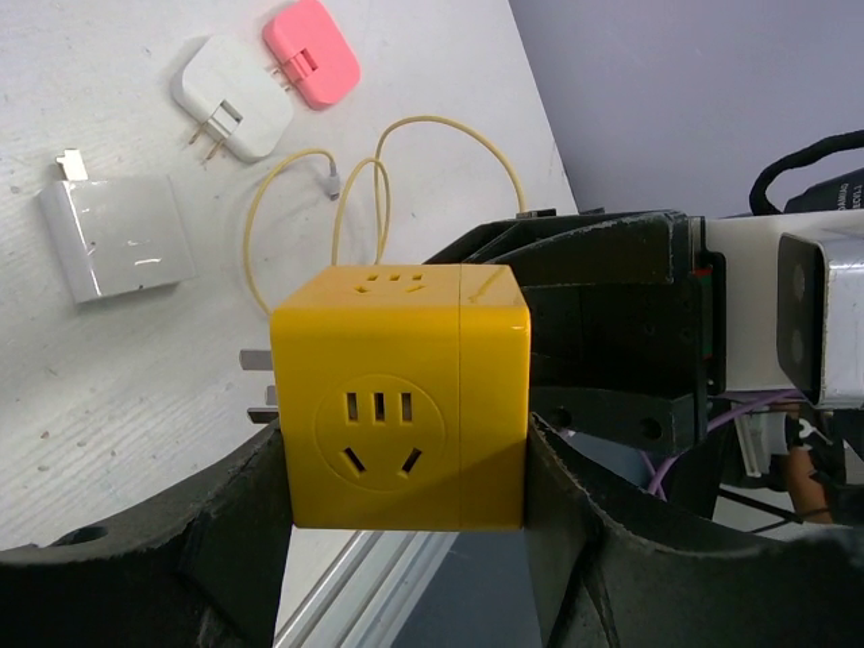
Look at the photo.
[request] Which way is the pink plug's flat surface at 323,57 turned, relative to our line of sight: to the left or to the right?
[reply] To the right.
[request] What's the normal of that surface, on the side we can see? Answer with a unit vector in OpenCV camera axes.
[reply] x=0.73, y=-0.02, z=-0.69
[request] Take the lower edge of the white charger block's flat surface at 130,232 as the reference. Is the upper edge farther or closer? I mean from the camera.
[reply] Farther.
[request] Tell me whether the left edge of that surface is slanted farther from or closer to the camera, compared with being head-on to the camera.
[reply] Closer to the camera.
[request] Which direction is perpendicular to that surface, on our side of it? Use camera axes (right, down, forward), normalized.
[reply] x=0.75, y=-0.08, z=-0.66
